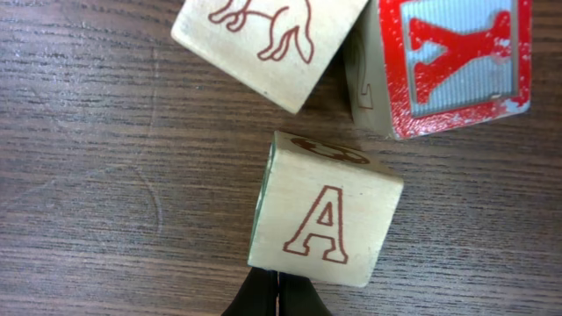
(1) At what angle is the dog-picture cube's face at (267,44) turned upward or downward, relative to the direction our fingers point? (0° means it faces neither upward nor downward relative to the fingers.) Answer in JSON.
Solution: {"direction": "up", "degrees": 11}
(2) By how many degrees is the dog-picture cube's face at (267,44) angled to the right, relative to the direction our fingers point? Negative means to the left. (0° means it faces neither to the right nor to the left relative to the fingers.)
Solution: 1
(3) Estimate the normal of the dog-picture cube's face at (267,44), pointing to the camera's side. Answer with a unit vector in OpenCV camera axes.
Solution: (0.02, 0.24, -0.97)
